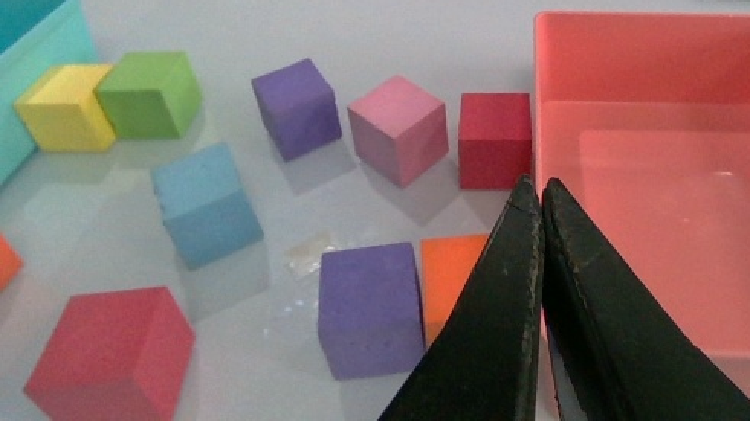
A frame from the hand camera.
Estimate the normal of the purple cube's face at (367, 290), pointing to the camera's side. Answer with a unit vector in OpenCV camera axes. [-0.15, -0.67, -0.73]
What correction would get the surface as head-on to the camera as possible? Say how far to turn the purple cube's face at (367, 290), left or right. Turn it right by 11 degrees
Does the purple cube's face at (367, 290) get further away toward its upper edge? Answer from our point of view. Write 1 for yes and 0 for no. 1
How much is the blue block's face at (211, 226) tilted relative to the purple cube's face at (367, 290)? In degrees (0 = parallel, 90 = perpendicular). 87 degrees
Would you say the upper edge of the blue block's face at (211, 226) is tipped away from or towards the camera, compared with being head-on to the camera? Towards the camera
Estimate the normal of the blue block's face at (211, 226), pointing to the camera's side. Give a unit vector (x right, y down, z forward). [0.44, 0.65, -0.62]
